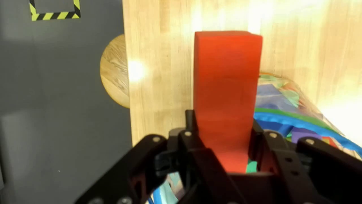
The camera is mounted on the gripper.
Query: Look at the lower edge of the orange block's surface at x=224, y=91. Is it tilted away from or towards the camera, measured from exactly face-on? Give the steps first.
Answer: Normal (right, down, forward): x=-0.03, y=0.41, z=-0.91
Result: away from the camera
